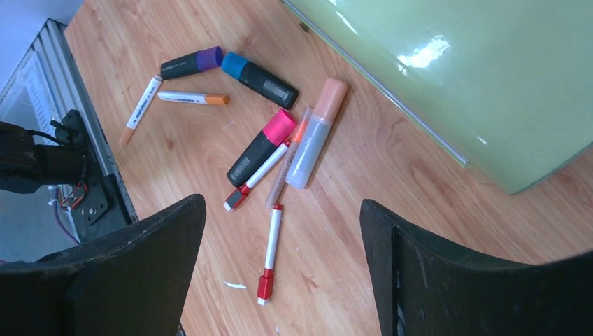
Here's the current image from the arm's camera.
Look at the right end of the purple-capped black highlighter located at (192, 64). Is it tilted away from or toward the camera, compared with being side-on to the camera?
Toward the camera.

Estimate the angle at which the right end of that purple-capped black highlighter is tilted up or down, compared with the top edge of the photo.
Up by 17 degrees.

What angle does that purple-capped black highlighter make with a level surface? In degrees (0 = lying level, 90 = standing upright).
2 degrees.

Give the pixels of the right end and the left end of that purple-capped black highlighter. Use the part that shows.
(223, 54) and (160, 73)

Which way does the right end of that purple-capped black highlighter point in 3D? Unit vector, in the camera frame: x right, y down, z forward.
(0.88, -0.04, -0.48)

